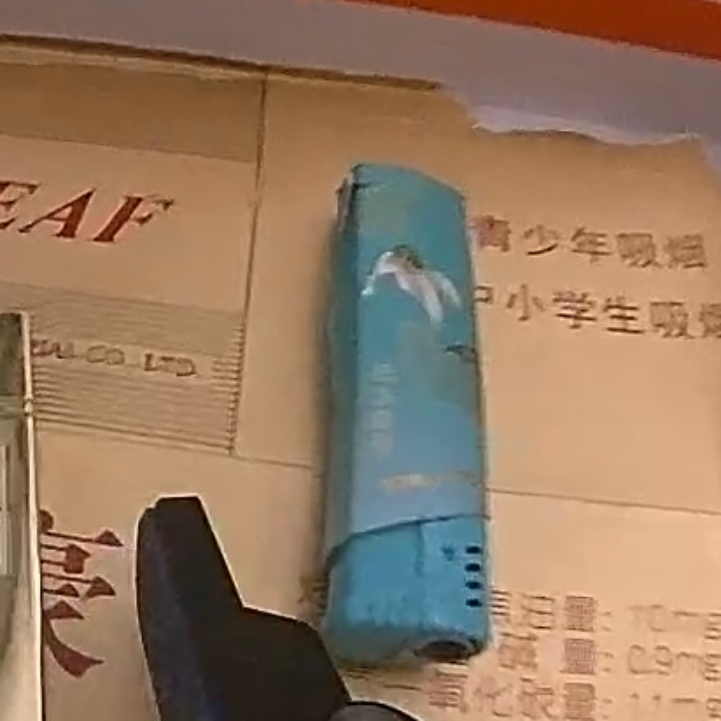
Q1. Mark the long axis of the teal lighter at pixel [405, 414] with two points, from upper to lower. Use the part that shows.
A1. [398, 160] and [396, 667]

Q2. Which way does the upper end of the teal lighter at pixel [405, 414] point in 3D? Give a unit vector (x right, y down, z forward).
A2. [0.01, -0.81, 0.58]

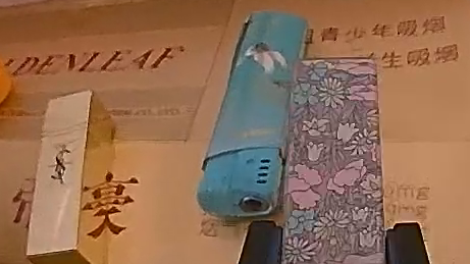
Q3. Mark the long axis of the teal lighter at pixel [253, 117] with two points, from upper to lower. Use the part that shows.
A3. [273, 9] and [234, 224]

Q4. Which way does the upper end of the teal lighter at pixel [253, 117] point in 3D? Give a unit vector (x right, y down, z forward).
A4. [0.16, -0.78, 0.61]

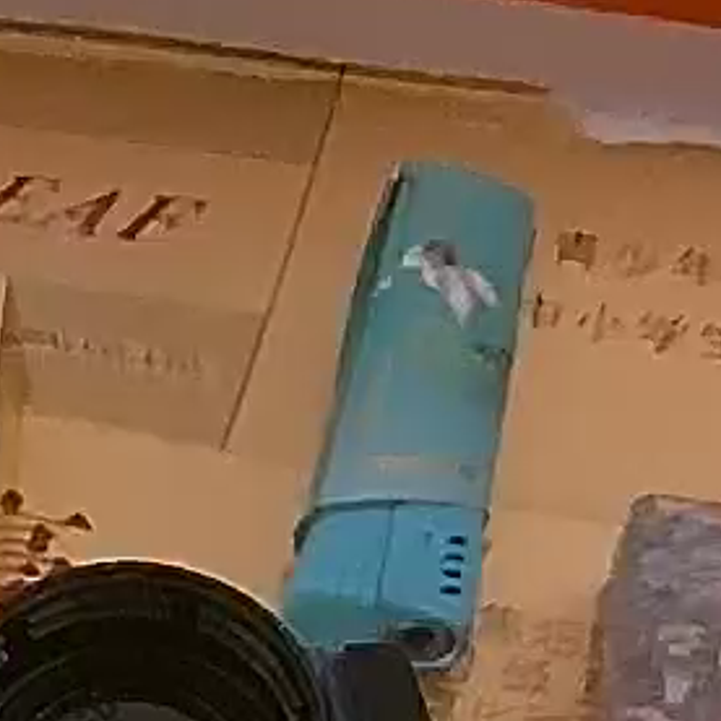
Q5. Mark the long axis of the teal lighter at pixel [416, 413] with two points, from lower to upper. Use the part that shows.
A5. [366, 658] and [462, 166]

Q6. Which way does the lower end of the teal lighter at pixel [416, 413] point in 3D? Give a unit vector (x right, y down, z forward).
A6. [-0.16, 0.71, -0.69]

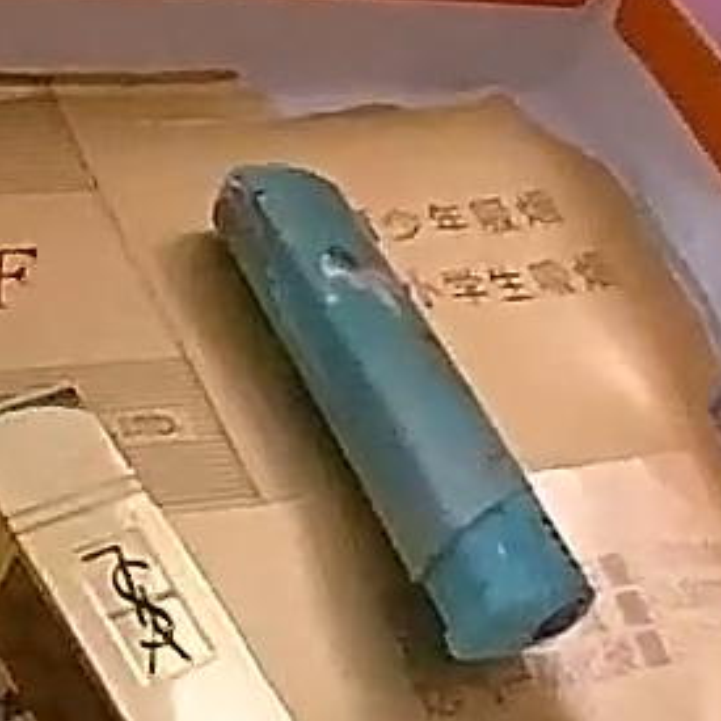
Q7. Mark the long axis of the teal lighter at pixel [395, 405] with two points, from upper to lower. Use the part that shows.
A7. [249, 161] and [530, 654]

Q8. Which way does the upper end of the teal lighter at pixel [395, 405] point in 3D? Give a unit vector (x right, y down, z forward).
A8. [-0.44, -0.74, 0.51]

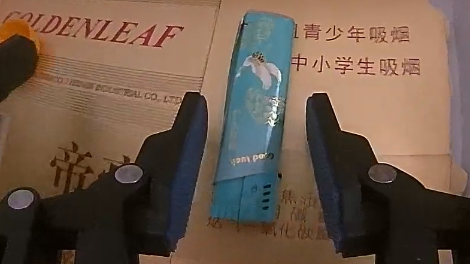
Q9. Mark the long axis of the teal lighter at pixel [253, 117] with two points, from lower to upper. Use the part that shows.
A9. [240, 221] and [267, 12]

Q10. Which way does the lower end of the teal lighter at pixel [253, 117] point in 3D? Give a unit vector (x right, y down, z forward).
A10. [-0.14, 0.97, -0.22]

